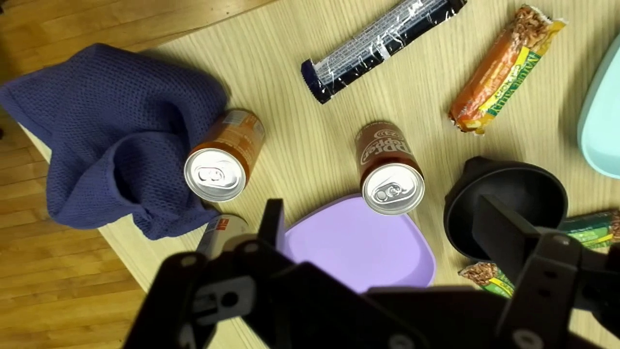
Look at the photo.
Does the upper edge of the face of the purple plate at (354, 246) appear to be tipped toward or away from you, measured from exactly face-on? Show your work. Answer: Normal (right, down, forward): [-0.03, 0.48, -0.88]
Result: Toward me
